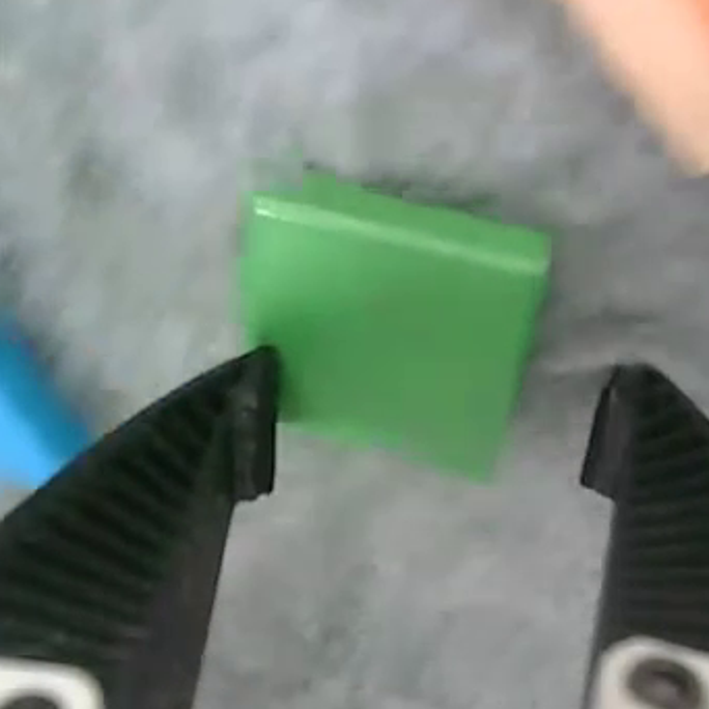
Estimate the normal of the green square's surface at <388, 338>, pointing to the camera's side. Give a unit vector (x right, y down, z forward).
(-0.18, 0.65, -0.74)

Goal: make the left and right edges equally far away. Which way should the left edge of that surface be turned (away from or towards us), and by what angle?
turn it towards us by 11 degrees

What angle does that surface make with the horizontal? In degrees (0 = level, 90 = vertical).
7 degrees

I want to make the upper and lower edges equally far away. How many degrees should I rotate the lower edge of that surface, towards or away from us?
turn it towards us by 40 degrees

